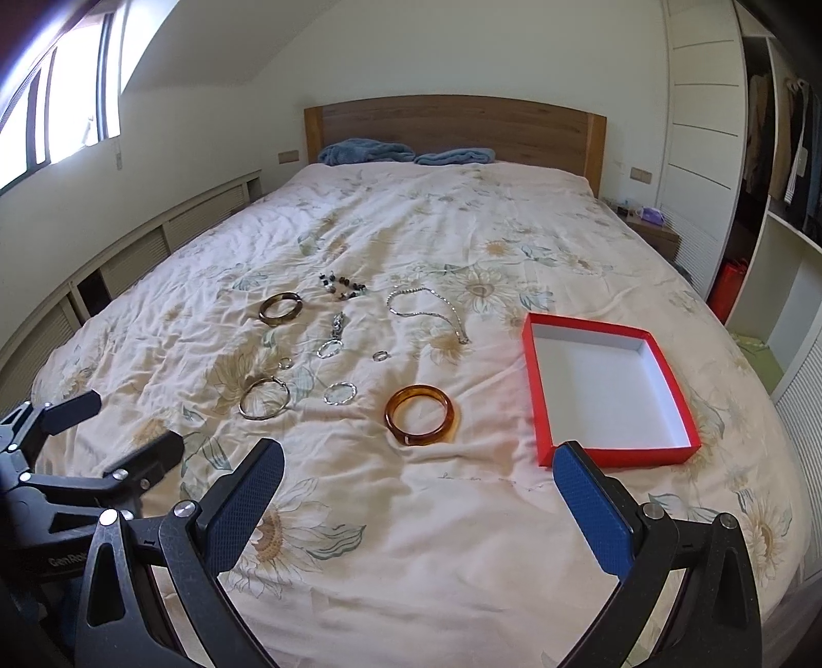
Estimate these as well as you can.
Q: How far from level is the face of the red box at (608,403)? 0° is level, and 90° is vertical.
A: 3 degrees
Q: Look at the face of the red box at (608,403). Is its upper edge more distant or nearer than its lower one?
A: more distant
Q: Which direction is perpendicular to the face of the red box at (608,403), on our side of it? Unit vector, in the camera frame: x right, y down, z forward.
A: x=-0.04, y=-0.76, z=-0.65
